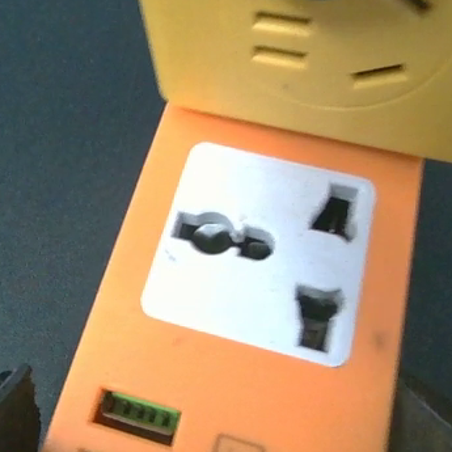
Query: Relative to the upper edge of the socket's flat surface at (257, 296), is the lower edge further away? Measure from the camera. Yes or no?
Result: No.
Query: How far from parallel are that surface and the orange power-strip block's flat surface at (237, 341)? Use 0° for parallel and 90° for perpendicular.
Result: 1°.
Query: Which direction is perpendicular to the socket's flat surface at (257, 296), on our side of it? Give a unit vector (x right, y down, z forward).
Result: (0.01, -0.35, -0.94)
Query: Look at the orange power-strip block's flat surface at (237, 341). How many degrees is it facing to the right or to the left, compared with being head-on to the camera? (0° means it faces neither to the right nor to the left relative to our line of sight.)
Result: To the right by 2°.
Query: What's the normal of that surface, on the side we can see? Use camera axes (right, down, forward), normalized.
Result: (0.01, -0.34, -0.94)
